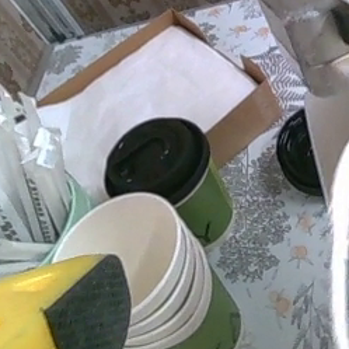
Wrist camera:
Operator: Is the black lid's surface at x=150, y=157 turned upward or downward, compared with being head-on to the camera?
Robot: up
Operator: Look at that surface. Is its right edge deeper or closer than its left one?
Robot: closer
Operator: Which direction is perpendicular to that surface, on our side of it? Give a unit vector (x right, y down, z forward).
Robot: x=-0.41, y=-0.52, z=-0.75
